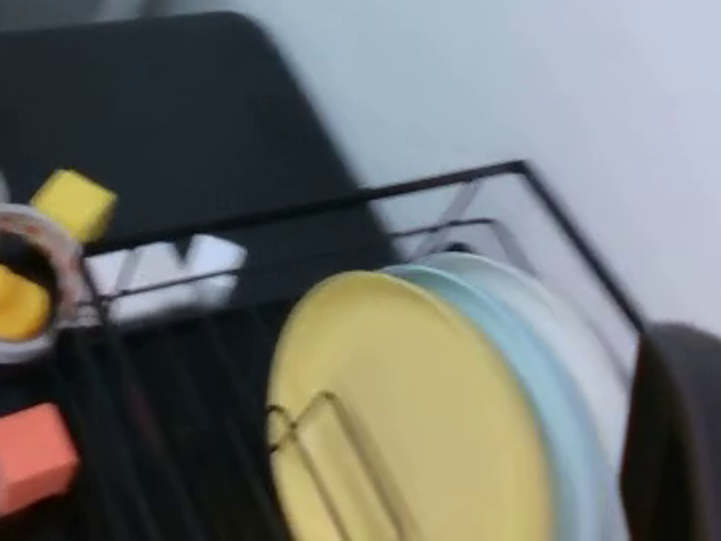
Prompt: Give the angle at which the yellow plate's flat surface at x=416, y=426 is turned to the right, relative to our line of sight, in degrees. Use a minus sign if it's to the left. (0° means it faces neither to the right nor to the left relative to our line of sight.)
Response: -47

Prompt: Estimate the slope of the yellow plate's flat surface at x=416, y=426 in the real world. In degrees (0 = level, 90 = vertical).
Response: 72°

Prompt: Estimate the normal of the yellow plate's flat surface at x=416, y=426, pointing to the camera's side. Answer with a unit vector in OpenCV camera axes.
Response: x=-0.75, y=0.01, z=-0.66

